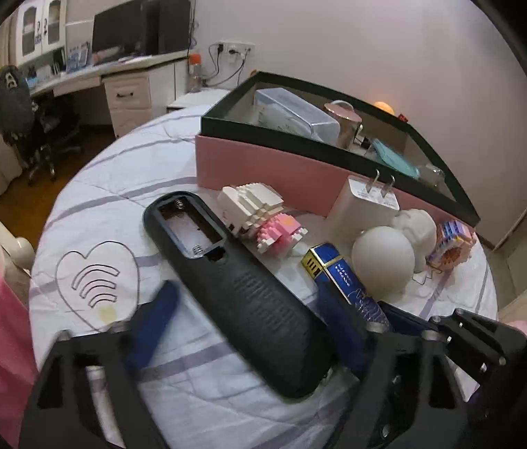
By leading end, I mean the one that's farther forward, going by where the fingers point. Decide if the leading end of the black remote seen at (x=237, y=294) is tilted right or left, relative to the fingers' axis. left
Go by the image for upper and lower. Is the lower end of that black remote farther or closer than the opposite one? closer
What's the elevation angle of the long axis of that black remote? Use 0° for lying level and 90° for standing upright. 1°
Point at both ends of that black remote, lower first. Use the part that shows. (x=323, y=383) and (x=159, y=196)
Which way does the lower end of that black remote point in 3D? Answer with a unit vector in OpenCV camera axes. (0.68, 0.63, -0.38)
